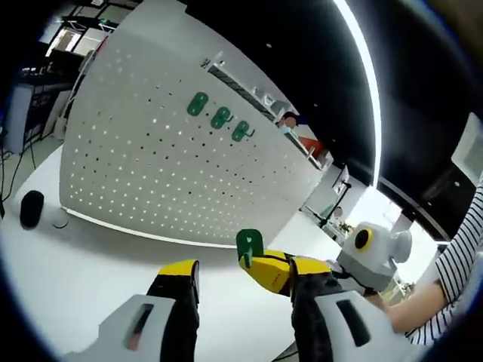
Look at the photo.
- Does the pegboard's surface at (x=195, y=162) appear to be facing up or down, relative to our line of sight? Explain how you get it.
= Normal (right, down, forward): (0.46, 0.48, -0.75)
Result: down
